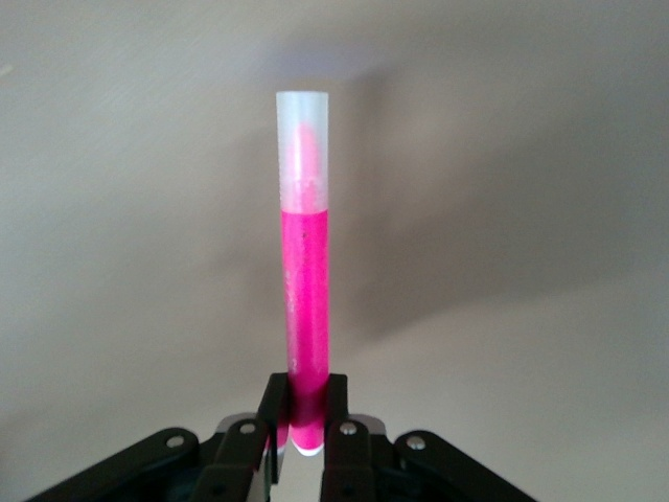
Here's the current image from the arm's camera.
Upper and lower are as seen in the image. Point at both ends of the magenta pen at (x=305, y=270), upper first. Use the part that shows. (x=300, y=92) and (x=311, y=454)
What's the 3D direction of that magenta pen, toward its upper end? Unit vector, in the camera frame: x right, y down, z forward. x=-0.01, y=-0.97, z=-0.26
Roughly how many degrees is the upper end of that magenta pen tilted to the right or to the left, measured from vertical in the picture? 2° to the left
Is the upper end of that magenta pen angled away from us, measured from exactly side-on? No
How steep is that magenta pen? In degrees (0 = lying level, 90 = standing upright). 10°
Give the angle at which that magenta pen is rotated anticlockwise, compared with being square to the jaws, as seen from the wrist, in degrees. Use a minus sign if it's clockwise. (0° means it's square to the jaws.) 0
